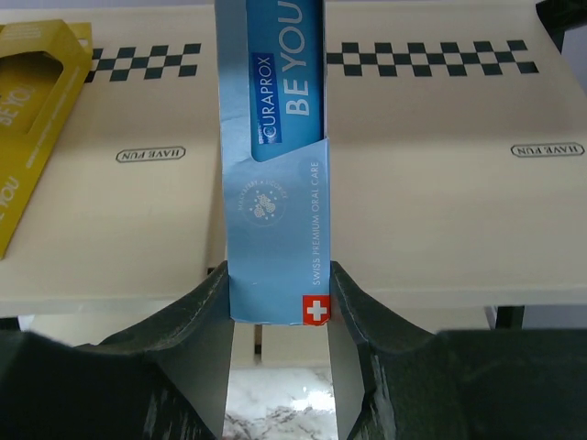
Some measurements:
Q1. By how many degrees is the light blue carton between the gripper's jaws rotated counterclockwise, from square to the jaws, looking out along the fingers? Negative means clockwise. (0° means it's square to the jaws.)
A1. 3

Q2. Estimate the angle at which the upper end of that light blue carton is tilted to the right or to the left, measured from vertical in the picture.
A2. left by 3°

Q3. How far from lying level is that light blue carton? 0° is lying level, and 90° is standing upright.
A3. 36°

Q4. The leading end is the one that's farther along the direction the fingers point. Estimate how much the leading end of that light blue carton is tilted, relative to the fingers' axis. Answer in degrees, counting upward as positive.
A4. 46

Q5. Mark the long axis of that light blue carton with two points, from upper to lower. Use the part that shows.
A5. (267, 0) and (285, 324)

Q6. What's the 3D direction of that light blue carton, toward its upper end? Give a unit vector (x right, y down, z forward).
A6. [-0.05, -0.99, -0.10]

